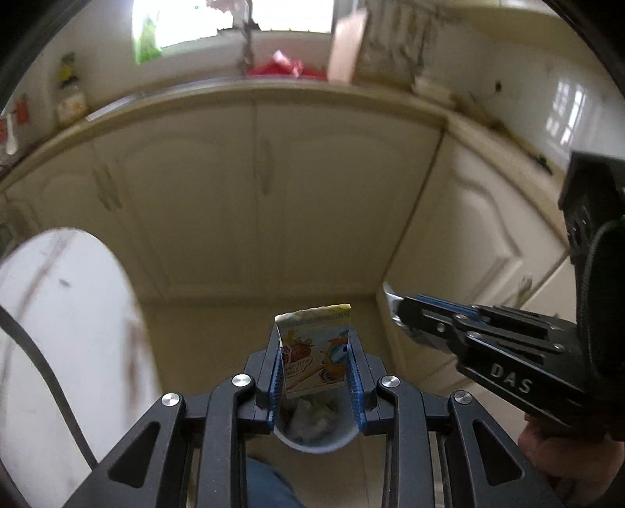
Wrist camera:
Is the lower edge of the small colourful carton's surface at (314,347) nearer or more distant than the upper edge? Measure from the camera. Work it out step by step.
Normal (right, down, forward): [0.21, 0.28, -0.94]
Result: More distant

